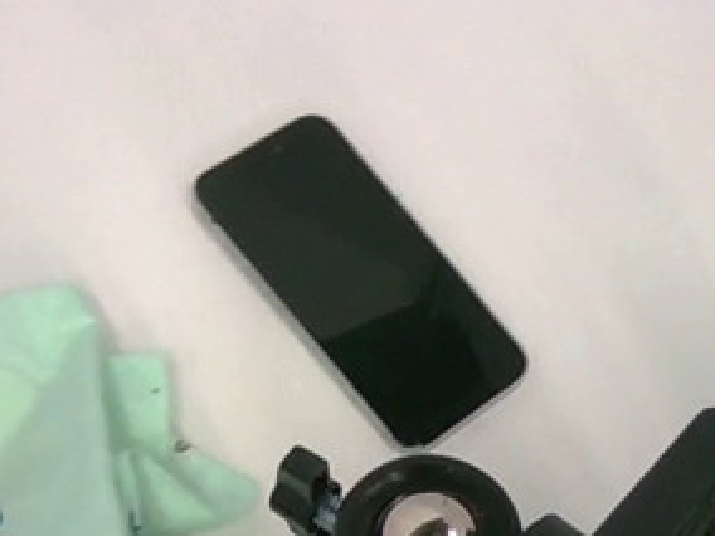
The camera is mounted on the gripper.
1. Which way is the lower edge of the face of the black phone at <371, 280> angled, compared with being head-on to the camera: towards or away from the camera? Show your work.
Normal (right, down, forward): [0.12, -0.51, -0.85]
Result: Towards
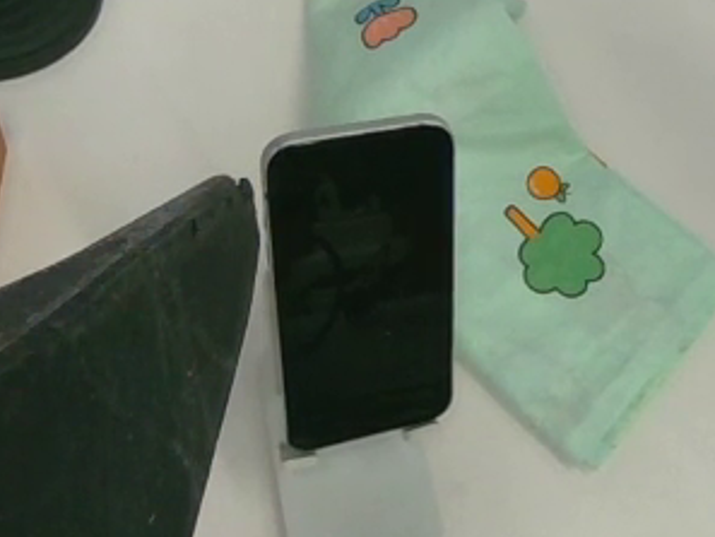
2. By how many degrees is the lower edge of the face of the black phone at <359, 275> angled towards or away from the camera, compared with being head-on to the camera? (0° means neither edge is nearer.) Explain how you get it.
Normal (right, down, forward): [0.23, 0.57, -0.79]
Result: Away by 36°
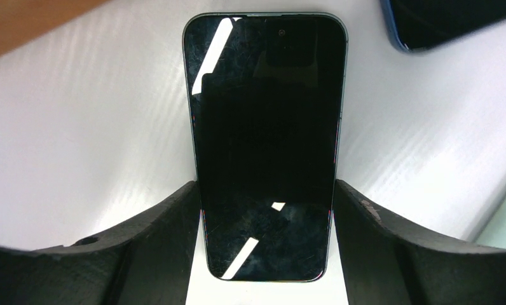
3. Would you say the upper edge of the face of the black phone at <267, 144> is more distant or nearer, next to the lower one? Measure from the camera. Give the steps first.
Normal (right, down, forward): [-0.07, 0.33, -0.94]
Result: Nearer
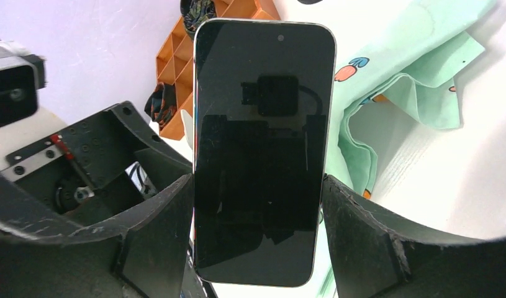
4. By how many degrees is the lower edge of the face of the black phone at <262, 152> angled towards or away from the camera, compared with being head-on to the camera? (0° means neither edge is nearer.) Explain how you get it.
Normal (right, down, forward): [-0.01, 0.16, -0.99]
Result: Away by 10°
